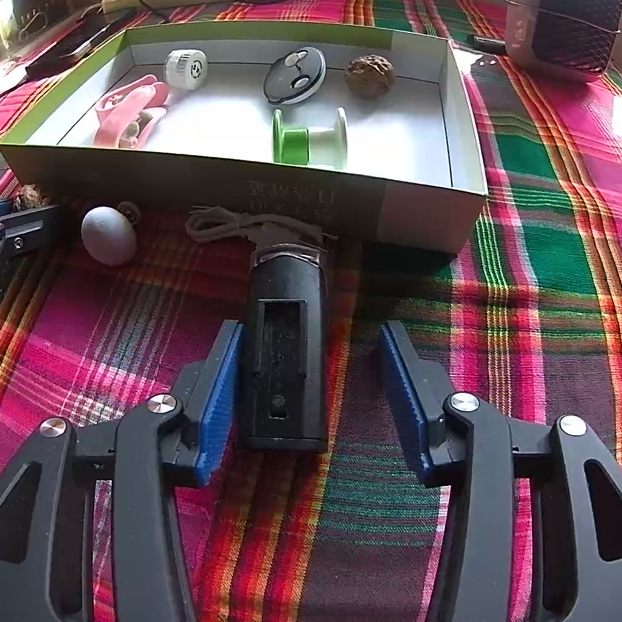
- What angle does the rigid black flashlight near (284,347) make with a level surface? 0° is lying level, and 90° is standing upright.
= 0 degrees
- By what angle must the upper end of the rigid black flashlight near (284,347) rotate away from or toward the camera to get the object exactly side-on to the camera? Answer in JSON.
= {"turn": "toward", "degrees": 23}
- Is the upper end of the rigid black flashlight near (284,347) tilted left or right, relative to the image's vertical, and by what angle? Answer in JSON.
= {"direction": "right", "degrees": 3}
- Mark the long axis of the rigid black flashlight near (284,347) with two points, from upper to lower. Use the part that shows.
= (290,242) and (280,450)
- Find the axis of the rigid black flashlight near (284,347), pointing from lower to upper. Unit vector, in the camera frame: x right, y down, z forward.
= x=0.01, y=-0.89, z=0.46
